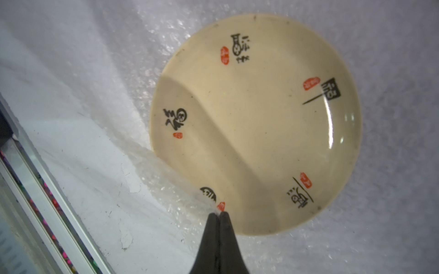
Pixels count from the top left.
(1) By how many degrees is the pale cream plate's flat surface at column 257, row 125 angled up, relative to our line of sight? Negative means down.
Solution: -5
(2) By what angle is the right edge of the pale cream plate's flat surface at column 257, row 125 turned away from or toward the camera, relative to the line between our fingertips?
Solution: 9° toward the camera.
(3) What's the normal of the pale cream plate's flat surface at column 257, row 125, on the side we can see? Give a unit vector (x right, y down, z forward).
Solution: x=-0.14, y=0.15, z=-0.98
